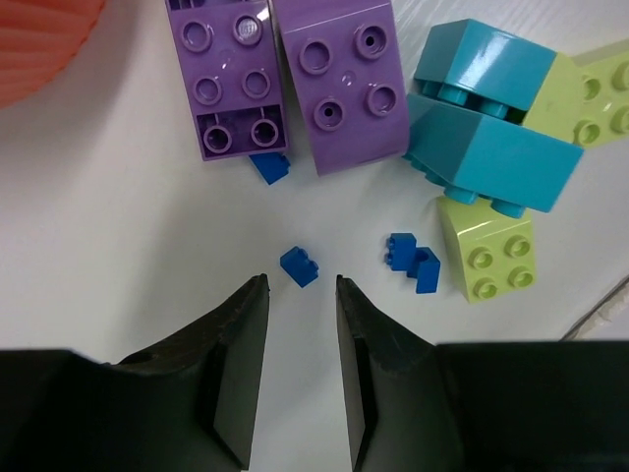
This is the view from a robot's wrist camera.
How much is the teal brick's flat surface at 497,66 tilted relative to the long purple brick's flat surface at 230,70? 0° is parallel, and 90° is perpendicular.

2 degrees

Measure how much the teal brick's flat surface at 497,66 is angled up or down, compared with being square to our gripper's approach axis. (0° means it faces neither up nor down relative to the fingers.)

up by 26 degrees

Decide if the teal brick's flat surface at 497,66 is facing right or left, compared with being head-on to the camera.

right

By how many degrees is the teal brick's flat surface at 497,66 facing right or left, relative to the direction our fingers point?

right by 5 degrees

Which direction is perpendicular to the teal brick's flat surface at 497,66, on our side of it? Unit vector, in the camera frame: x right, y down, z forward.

[0.08, 0.40, -0.91]

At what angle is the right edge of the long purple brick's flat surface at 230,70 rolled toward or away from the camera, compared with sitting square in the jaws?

away by 4 degrees

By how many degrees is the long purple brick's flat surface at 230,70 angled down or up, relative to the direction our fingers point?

up by 25 degrees

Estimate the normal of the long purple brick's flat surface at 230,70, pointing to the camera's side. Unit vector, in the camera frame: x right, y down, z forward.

[0.06, 0.42, -0.90]

